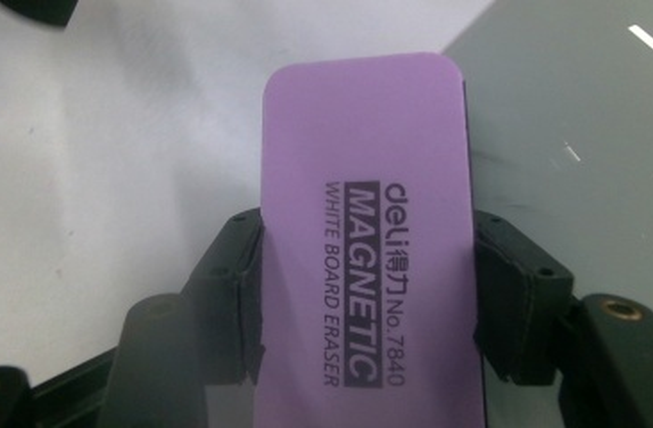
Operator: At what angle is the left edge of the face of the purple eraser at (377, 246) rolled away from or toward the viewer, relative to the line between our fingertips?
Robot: 11 degrees away
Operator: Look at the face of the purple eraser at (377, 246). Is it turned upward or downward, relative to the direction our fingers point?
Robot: up
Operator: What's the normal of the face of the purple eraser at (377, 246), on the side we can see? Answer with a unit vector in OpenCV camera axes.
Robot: (-0.18, -0.18, -0.97)
